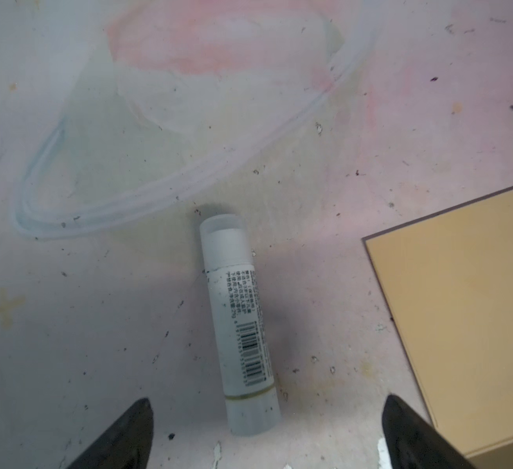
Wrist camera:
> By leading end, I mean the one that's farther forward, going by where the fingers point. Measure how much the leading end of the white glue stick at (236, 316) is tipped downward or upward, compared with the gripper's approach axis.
51° up
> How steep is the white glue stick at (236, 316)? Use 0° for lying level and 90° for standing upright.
0°
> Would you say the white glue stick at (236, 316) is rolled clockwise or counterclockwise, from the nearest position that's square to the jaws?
CCW
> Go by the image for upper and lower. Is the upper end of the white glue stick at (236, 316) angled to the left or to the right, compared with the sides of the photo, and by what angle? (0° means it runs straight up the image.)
10° left
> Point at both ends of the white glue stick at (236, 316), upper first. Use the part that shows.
(218, 215) and (257, 433)
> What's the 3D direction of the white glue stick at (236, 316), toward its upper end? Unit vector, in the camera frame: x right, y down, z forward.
(-0.21, -0.94, 0.28)
